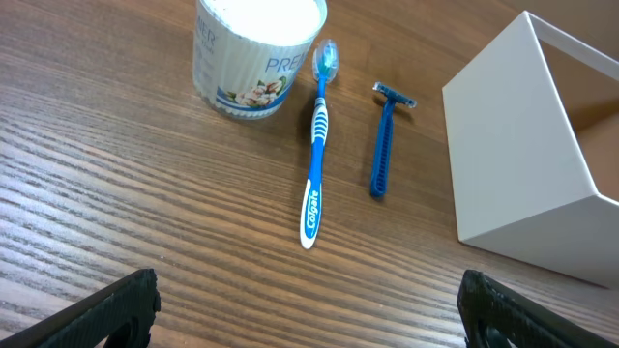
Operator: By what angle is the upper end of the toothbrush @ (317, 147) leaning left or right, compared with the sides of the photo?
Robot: Right by 5°.
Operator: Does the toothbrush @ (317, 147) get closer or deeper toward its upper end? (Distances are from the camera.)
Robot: Deeper.
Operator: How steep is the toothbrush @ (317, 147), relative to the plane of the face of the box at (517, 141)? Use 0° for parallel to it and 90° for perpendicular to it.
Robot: 4°.
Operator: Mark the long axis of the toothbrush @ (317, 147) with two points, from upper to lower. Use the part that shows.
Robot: (326, 39) and (308, 249)
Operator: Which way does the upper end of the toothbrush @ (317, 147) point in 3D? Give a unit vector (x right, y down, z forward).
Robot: (0.08, -0.87, 0.49)
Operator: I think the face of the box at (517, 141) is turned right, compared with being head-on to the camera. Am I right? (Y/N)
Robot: N
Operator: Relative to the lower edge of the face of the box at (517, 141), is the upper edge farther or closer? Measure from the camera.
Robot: Farther.
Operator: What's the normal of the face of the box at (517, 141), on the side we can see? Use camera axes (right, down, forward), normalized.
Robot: (-0.93, -0.30, -0.23)
